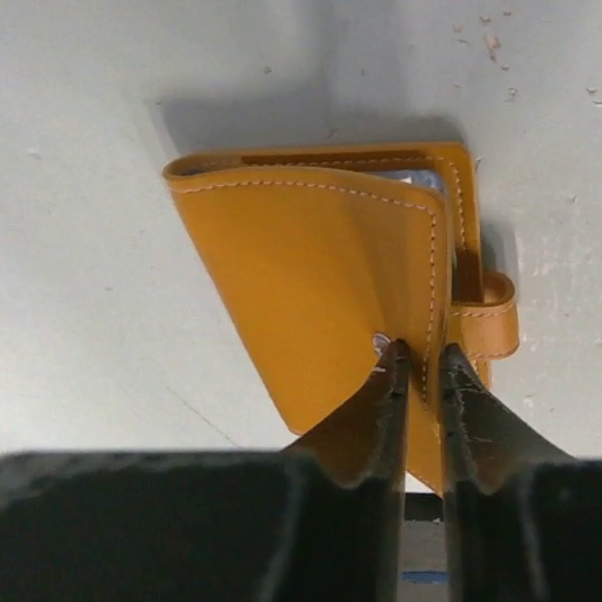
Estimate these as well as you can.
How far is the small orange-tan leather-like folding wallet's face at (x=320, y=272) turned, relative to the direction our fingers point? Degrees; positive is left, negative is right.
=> 15
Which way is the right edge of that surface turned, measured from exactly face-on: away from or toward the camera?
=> Toward the camera.
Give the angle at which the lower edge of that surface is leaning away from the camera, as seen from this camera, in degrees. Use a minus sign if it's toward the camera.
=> 38
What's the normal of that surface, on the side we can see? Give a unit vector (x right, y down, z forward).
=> [-0.42, 0.60, -0.68]
